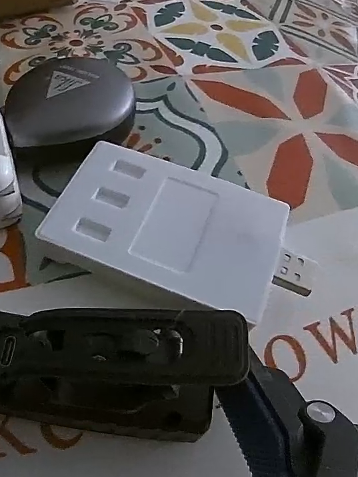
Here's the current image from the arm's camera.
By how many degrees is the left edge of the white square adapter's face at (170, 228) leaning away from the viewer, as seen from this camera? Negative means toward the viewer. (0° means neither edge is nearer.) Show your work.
Normal (right, down, forward): (0.11, -0.53, -0.84)
Result: -6
